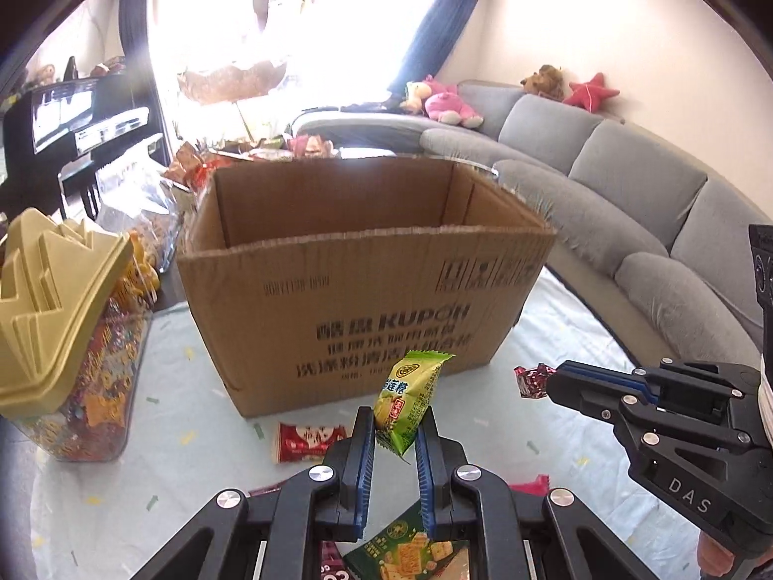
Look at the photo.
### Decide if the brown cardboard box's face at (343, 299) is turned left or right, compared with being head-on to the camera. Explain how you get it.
Normal (right, down, forward): [0.32, 0.64, -0.70]
Result: Right.

